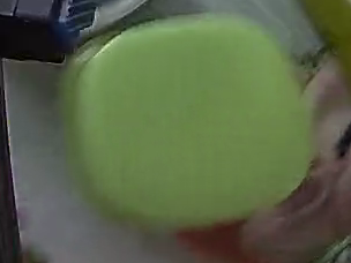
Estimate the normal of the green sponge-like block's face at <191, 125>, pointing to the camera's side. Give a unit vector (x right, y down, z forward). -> x=0.17, y=0.01, z=-0.98
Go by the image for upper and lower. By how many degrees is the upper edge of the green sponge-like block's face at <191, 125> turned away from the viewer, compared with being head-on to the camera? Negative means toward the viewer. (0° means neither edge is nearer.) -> 0
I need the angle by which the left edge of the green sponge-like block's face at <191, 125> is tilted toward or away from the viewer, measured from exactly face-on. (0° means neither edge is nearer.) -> 11° toward
